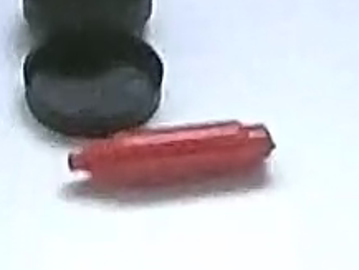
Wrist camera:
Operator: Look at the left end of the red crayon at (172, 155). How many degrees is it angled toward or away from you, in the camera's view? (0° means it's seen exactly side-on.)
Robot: toward me by 7 degrees
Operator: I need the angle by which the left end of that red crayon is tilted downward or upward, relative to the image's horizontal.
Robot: downward by 5 degrees
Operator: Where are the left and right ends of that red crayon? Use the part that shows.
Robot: (70, 163) and (273, 146)
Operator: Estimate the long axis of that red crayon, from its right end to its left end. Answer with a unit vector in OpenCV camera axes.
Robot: [-0.99, 0.08, -0.13]
